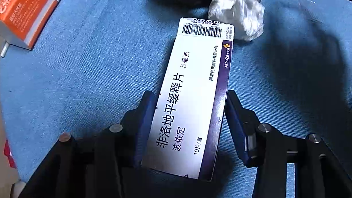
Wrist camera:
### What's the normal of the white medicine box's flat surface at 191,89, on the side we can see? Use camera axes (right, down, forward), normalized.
[-0.12, -0.24, -0.96]

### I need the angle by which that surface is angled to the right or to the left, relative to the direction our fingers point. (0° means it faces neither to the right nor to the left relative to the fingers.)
6° left

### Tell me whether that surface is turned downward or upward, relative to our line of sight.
up

